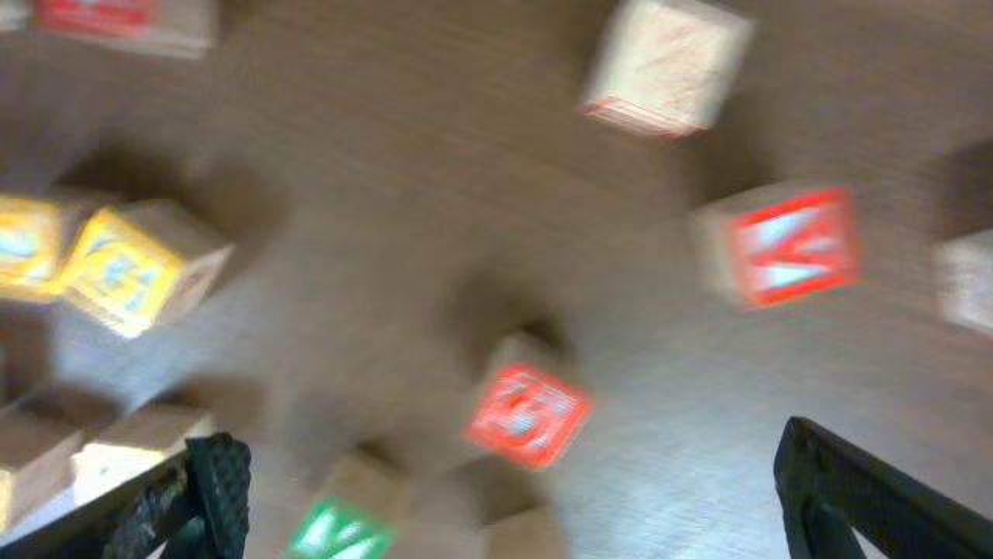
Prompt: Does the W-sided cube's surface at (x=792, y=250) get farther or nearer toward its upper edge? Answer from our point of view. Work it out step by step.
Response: Normal (right, down, forward): (-0.05, 0.23, -0.97)
Result: nearer

